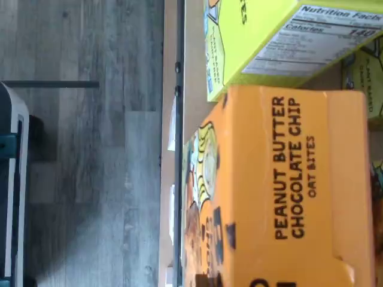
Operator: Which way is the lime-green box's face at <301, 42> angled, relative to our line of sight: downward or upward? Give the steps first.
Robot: Normal (right, down, forward): (-0.02, 0.99, -0.14)
Result: Down.
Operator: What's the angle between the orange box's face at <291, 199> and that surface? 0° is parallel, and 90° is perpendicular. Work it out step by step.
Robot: Normal (right, down, forward): (0.06, -0.12, -0.99)
Other normal: (-0.02, 0.99, -0.14)
Result: 89°.
